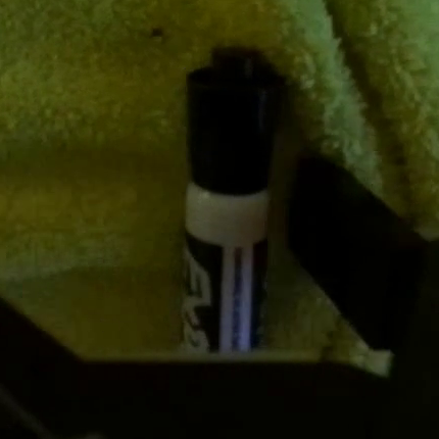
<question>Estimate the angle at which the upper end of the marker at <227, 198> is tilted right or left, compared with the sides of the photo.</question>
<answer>right by 4 degrees</answer>
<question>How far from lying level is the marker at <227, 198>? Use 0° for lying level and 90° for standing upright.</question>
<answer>3 degrees</answer>
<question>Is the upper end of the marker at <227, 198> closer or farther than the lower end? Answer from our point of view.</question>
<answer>closer</answer>
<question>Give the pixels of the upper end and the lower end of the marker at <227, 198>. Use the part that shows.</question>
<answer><237, 48> and <217, 355></answer>
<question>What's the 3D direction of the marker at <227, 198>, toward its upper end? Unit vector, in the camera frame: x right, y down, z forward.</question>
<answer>(0.08, -0.91, -0.40)</answer>
